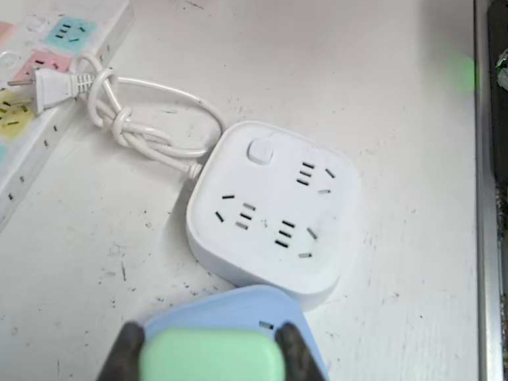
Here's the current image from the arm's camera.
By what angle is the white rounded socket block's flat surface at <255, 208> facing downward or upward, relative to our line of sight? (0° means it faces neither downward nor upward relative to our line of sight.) 26° up
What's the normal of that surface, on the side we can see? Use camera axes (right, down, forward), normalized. x=0.08, y=-0.47, z=-0.88
